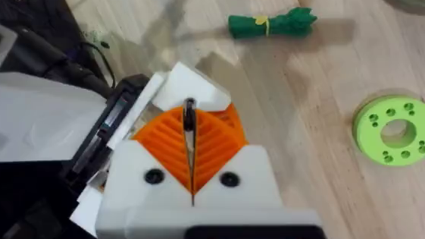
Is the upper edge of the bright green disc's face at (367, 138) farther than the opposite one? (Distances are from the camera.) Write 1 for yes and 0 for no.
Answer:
0
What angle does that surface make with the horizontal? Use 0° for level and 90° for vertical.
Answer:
1 degree
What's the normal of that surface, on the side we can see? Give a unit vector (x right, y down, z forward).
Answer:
(-0.13, 0.28, -0.95)
